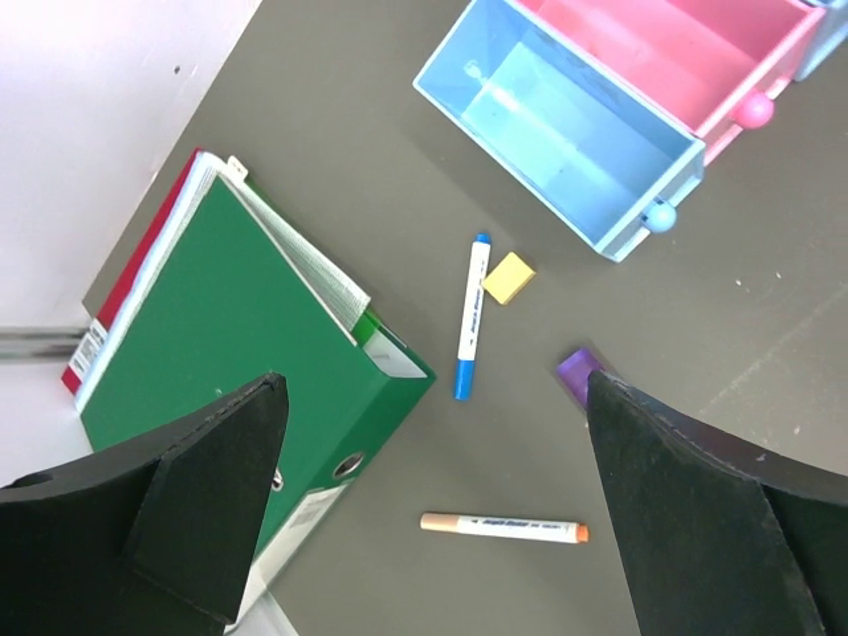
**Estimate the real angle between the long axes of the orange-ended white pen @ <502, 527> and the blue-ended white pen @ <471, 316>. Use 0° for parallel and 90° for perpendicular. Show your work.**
Ends: right <588, 534>; left <420, 521>
Axis, left to right (right, down, forward): (0.90, -0.09, -0.43)
Other ends: upper <483, 233>; lower <460, 400>
Other axis, lower to upper: (0.14, -0.99, -0.01)
Result: 77 degrees

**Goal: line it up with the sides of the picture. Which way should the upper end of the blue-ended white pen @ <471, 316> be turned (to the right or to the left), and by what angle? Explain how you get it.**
Ends: upper <483, 233>; lower <460, 400>
Result: turn it 8 degrees left

